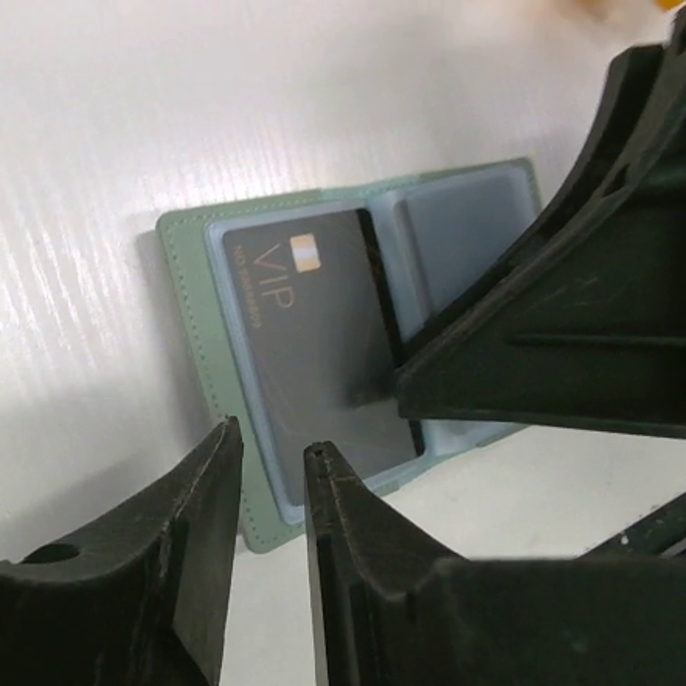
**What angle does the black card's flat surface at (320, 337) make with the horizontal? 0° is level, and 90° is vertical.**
3°

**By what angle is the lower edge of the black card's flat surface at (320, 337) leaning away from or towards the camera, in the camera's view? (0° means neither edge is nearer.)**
7° towards the camera

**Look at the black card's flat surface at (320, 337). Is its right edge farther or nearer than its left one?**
Farther

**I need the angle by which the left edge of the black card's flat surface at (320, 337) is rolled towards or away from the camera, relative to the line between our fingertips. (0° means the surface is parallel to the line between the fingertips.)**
22° towards the camera

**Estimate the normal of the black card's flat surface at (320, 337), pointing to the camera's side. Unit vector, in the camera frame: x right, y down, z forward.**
[0.45, -0.10, -0.89]

